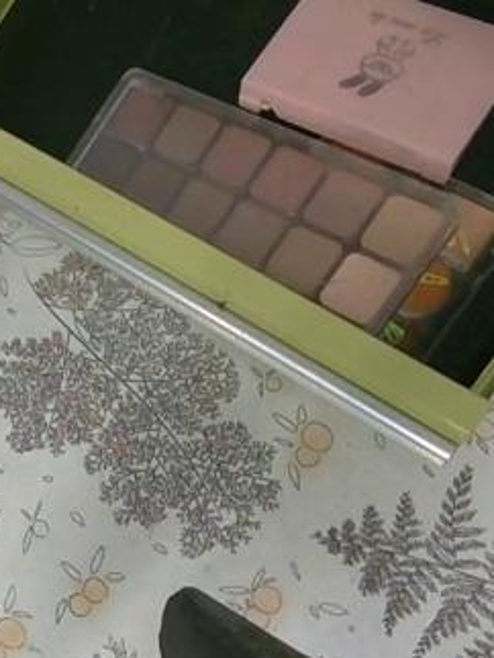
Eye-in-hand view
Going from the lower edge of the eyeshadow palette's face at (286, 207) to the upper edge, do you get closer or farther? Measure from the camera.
farther
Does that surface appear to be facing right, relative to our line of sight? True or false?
false
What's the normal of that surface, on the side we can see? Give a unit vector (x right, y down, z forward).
[-0.20, -0.33, -0.92]
